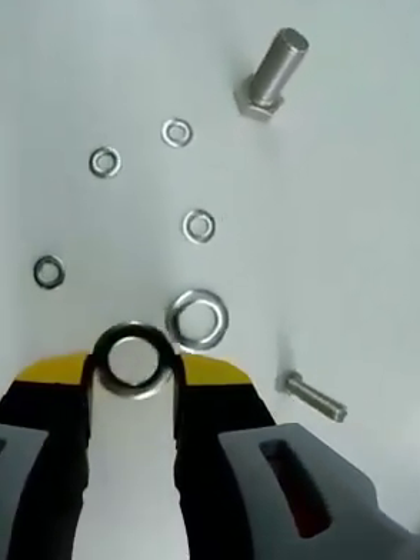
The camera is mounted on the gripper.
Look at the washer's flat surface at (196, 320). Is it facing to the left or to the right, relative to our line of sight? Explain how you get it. Normal (right, down, forward): [0.24, 0.00, -0.97]
Result: right
